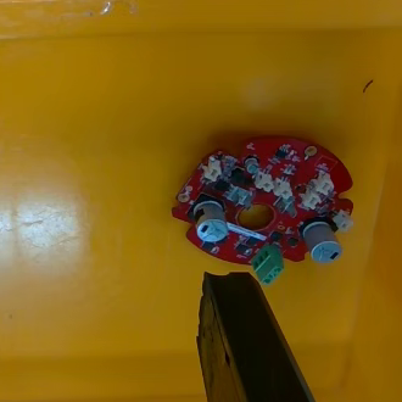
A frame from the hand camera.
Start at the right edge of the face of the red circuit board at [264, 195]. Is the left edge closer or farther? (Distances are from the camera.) Closer
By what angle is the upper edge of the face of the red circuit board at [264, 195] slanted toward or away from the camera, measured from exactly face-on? 40° toward
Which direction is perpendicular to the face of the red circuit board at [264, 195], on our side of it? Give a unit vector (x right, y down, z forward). (0.15, 0.64, -0.76)
